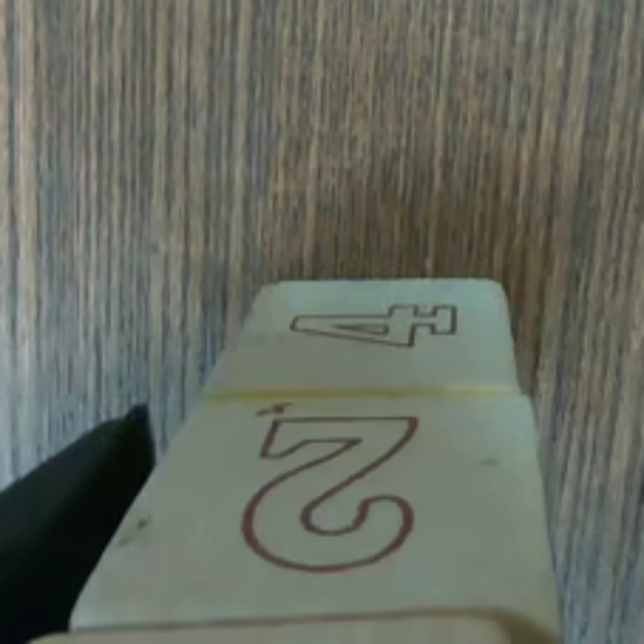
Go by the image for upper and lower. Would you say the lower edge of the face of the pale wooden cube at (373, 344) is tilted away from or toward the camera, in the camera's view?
Toward.
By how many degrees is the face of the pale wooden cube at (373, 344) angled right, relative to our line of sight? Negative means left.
-4
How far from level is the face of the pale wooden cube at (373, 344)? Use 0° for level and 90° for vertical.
90 deg.
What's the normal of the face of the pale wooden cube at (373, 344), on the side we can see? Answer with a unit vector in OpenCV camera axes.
(-0.04, -0.93, -0.36)
